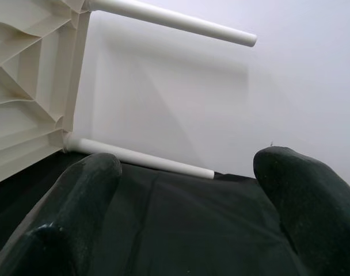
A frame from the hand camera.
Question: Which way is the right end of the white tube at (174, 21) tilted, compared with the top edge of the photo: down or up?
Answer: down

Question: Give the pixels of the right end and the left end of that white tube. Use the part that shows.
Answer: (256, 40) and (88, 1)

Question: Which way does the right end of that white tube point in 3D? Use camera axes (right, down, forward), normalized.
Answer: (0.97, 0.15, 0.17)

